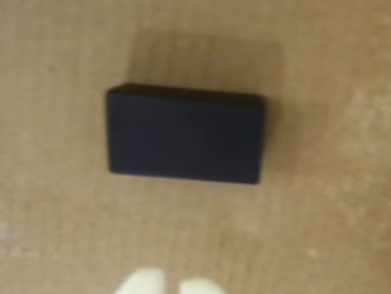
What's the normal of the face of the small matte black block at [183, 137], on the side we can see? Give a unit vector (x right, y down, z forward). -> [-0.07, 0.37, -0.93]
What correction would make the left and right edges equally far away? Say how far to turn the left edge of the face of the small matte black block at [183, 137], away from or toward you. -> turn it 5° toward me
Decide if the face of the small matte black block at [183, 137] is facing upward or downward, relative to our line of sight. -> down
